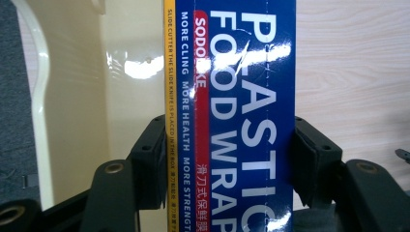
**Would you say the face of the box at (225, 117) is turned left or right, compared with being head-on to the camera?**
right

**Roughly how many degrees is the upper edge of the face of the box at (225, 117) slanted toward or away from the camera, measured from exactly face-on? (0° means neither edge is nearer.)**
3 degrees toward

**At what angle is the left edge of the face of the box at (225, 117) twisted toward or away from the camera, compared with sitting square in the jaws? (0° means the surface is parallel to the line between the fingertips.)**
6 degrees toward

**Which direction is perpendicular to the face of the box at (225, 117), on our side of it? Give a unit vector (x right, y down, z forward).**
x=0.11, y=0.04, z=-0.99

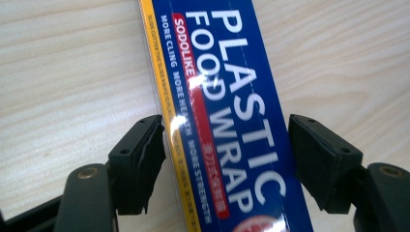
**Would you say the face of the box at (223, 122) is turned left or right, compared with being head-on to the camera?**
right

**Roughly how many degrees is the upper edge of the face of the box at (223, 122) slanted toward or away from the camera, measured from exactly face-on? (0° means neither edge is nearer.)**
8 degrees away

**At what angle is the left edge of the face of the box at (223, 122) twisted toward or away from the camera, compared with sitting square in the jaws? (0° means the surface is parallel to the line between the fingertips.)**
10 degrees toward

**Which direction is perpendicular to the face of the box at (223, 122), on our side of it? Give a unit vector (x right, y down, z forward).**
x=0.17, y=-0.16, z=-0.97

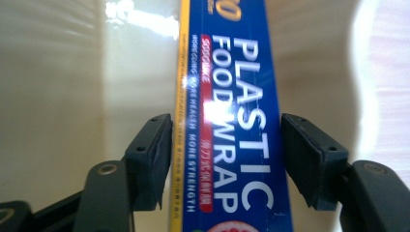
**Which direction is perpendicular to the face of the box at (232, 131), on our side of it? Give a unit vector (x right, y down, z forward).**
x=0.16, y=-0.29, z=-0.94

